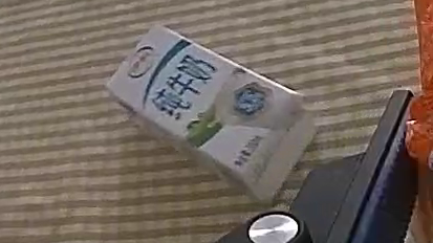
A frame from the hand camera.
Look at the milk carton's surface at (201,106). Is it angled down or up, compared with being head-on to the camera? Up
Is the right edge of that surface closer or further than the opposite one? Closer
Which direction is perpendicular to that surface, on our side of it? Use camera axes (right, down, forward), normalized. [-0.35, -0.50, -0.79]
